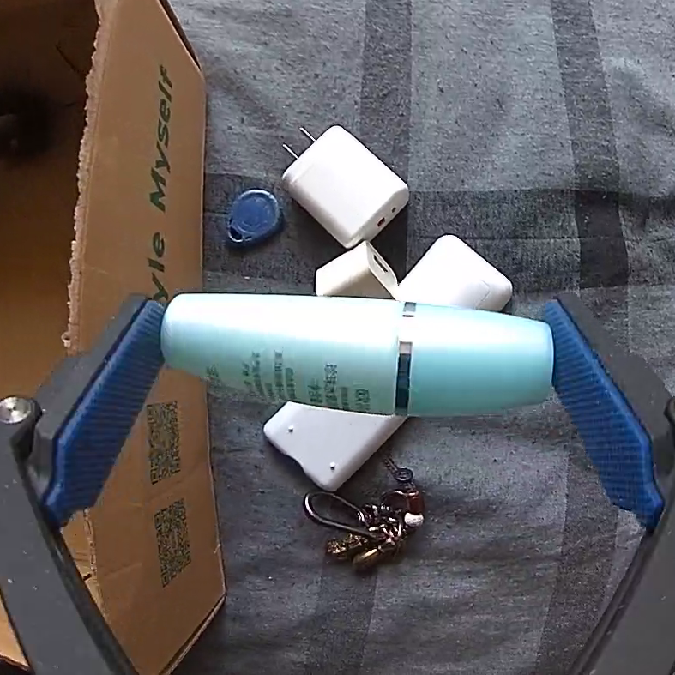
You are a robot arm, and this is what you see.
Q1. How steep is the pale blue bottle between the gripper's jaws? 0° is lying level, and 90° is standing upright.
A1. 1 degree.

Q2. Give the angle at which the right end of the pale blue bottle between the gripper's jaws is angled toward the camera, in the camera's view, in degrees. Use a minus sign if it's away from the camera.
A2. 4

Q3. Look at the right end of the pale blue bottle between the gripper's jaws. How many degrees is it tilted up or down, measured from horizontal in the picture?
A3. 4 degrees down.

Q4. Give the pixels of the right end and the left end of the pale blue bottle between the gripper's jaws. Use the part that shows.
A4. (556, 363) and (159, 334)

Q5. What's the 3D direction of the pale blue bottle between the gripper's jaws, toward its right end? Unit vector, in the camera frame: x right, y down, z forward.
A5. x=0.99, y=0.08, z=-0.11

